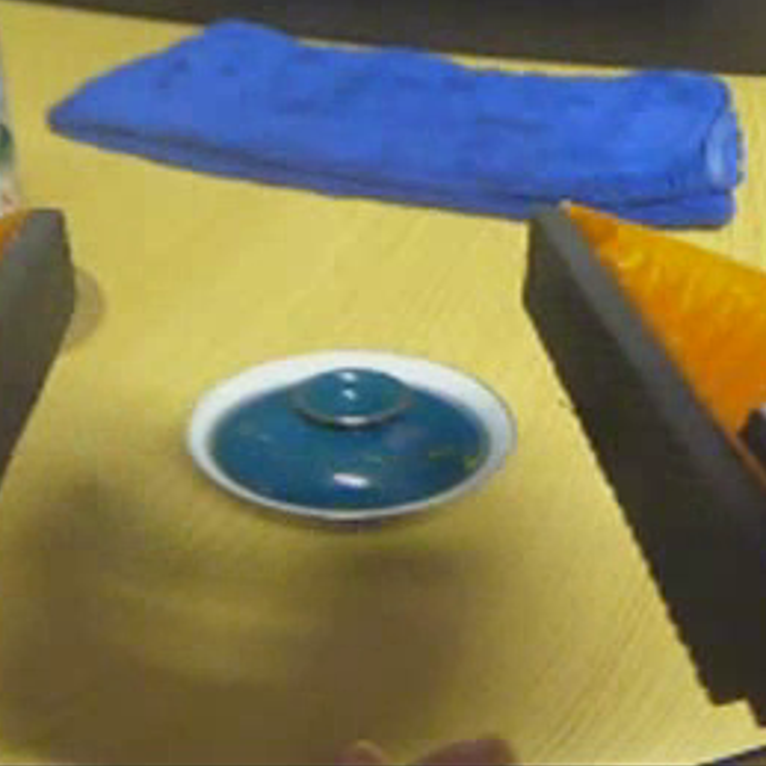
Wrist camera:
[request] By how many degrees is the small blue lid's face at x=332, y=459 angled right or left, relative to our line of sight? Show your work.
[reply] Normal (right, down, forward): x=0.03, y=-0.53, z=-0.85
Result: 0°.
